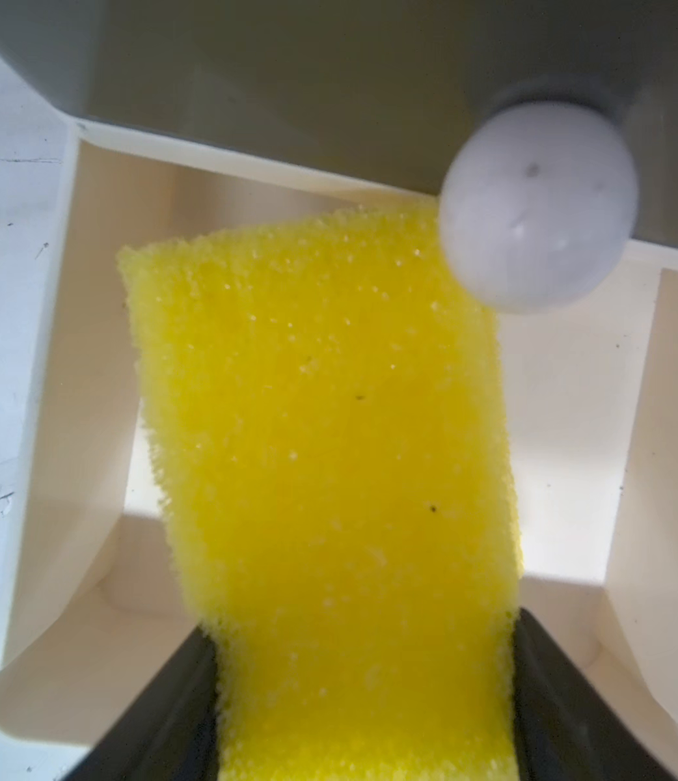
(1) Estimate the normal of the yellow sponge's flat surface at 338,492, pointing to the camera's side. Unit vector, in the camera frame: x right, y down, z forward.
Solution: (-0.05, 0.04, -1.00)
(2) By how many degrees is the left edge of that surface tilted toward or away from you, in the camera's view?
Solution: away by 3°
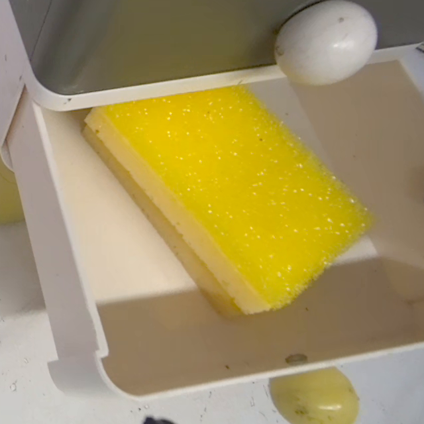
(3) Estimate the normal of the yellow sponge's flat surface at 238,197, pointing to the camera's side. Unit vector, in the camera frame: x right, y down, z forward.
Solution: (0.52, -0.34, -0.78)
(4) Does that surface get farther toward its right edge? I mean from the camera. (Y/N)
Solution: Y
